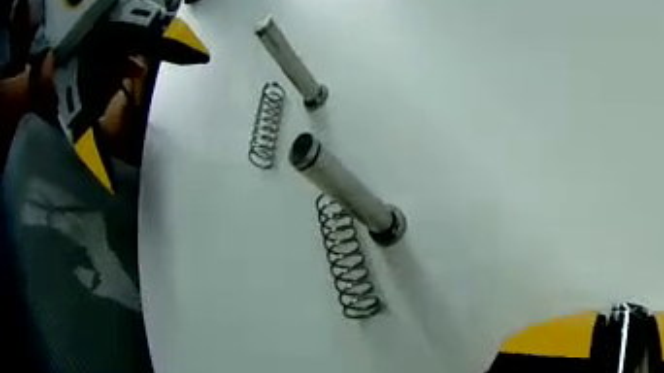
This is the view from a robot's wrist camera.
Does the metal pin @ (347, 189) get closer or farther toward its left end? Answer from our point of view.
closer
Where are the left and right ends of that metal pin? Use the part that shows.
(296, 139) and (401, 236)
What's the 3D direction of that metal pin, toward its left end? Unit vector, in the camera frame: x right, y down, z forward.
[-0.56, -0.45, -0.69]
